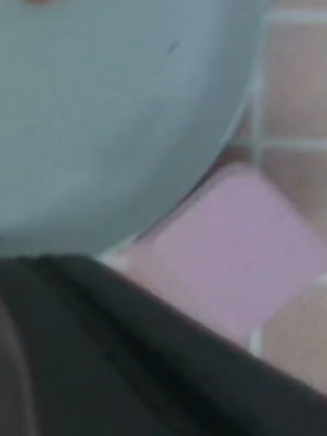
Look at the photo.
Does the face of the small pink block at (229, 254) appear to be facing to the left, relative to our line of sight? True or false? False
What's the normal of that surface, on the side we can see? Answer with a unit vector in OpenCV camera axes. (0.27, -0.03, -0.96)
